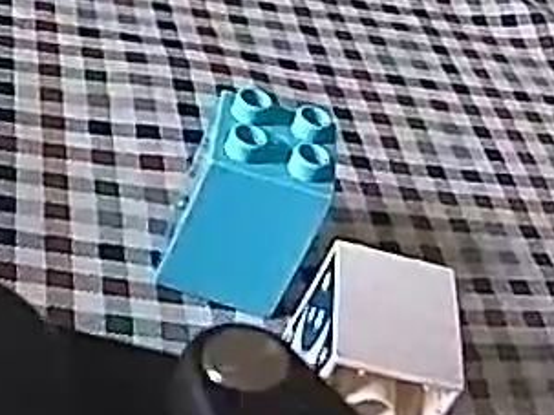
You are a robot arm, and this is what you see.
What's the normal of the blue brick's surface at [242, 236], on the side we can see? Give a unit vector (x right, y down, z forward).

x=-0.05, y=0.56, z=-0.83

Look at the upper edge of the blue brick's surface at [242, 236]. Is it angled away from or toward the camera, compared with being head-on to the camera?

toward

